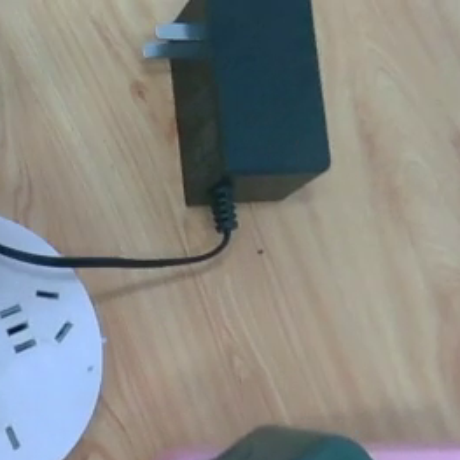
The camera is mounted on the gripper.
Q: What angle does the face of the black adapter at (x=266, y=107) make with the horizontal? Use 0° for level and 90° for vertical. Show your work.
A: Normal (right, down, forward): [0.46, -0.29, -0.84]
Up: [0.44, -0.31, -0.84]
Result: 2 deg
